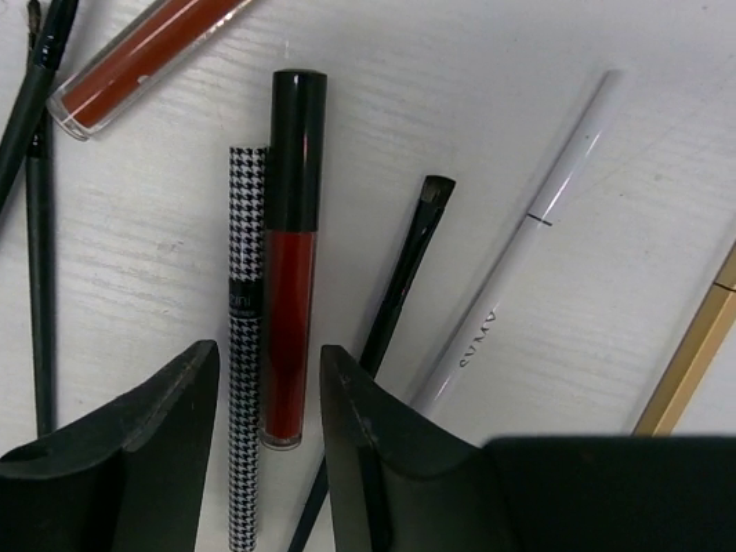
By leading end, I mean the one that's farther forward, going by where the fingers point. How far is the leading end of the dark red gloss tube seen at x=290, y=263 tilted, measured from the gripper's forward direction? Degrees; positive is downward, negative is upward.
-60

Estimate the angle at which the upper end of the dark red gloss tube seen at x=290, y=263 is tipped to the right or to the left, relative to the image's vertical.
right by 3°

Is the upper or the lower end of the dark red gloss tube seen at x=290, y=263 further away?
lower

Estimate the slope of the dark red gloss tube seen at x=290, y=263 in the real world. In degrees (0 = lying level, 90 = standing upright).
2°

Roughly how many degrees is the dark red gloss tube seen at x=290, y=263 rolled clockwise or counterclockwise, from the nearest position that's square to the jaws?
CW by 3°

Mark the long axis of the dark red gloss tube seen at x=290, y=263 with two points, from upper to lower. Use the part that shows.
x=299, y=70 and x=281, y=449

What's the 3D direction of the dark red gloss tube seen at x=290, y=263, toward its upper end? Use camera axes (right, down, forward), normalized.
[0.09, -0.94, -0.32]

